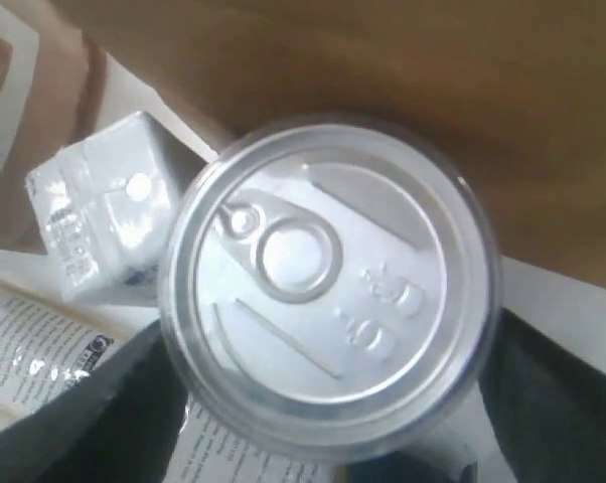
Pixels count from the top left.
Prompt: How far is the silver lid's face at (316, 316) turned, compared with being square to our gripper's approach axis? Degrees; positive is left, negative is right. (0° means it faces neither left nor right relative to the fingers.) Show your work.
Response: Normal (right, down, forward): x=-0.10, y=-0.11, z=-0.99
Fingers: x=0.02, y=-0.39, z=0.92
Result: 6

